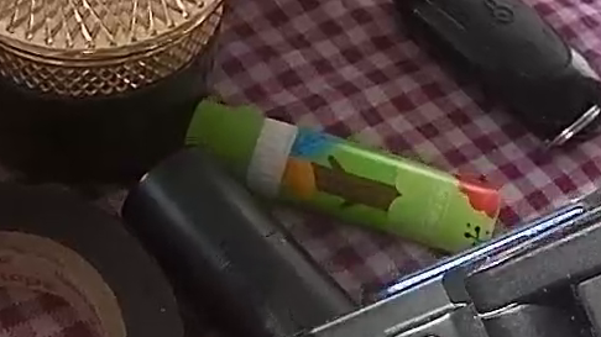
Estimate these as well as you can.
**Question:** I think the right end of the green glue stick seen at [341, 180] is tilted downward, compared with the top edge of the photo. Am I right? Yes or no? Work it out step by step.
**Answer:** Ends: right [494, 232]; left [189, 127]
Result: yes

